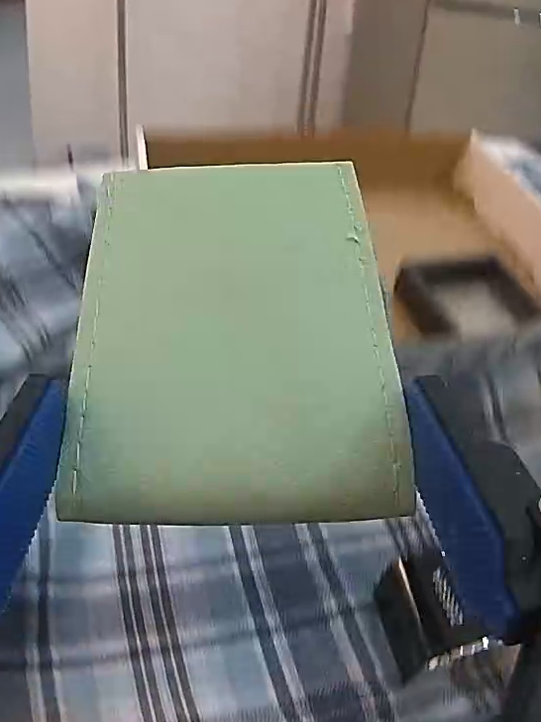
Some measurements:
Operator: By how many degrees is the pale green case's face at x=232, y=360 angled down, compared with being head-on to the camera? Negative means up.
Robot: -28
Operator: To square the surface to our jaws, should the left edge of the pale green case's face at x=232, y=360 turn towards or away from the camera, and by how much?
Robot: turn it towards the camera by 3 degrees
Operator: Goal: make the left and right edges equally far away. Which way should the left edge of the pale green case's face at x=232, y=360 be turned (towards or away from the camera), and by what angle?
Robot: turn it towards the camera by 3 degrees
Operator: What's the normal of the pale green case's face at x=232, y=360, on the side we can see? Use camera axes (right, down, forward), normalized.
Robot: x=0.01, y=-0.48, z=-0.88
